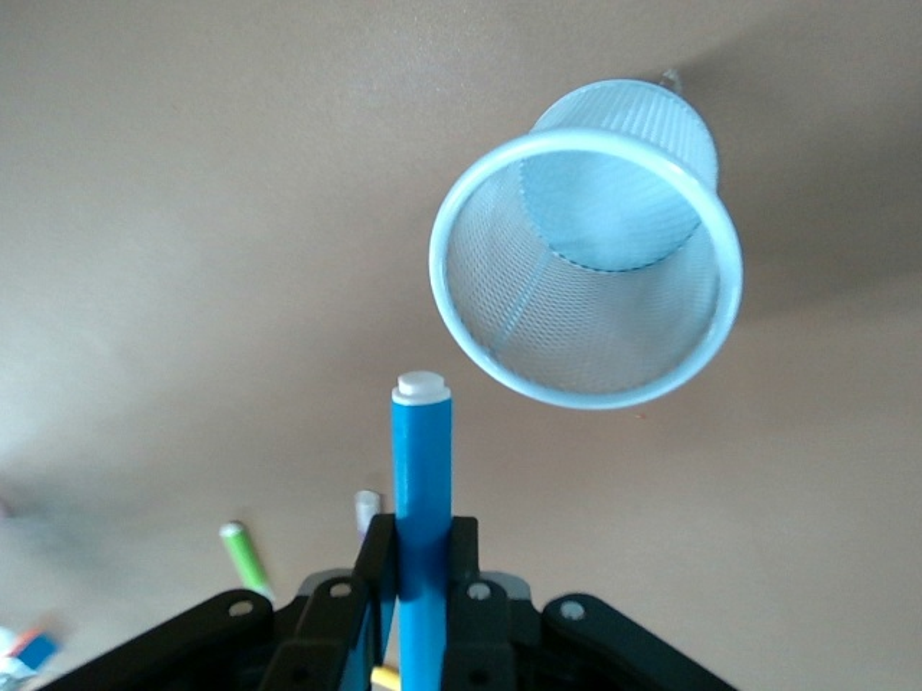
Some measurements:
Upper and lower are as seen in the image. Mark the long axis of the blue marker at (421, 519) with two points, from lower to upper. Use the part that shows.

(423, 690) and (419, 372)

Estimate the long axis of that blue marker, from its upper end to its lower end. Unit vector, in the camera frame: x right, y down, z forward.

[0.00, 0.98, 0.19]

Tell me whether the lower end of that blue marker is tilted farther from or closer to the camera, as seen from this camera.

farther from the camera

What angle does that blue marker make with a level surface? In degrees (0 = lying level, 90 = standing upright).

23°

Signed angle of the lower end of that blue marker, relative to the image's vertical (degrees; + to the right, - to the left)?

1

